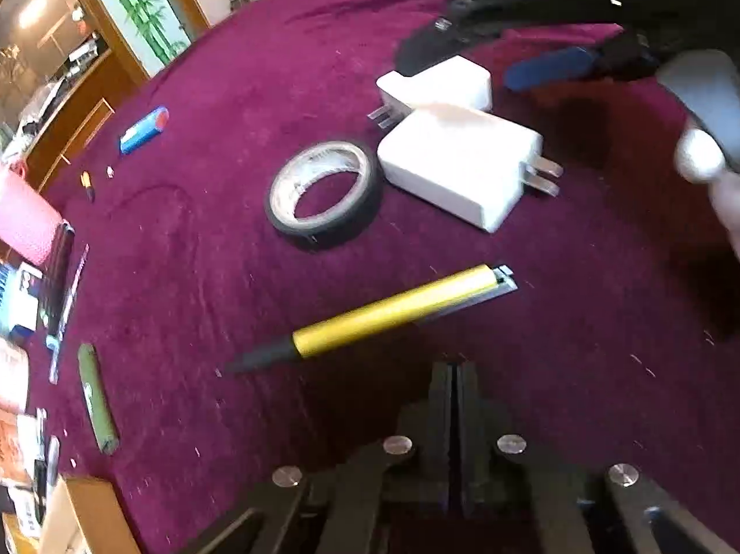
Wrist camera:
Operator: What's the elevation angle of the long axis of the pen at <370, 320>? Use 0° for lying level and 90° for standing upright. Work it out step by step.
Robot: Ends: left <229, 368>; right <512, 271>
Axis, right to left (right, down, forward): [-0.91, 0.33, 0.24]
Up: [-0.32, -0.42, -0.85]
Result: 3 degrees
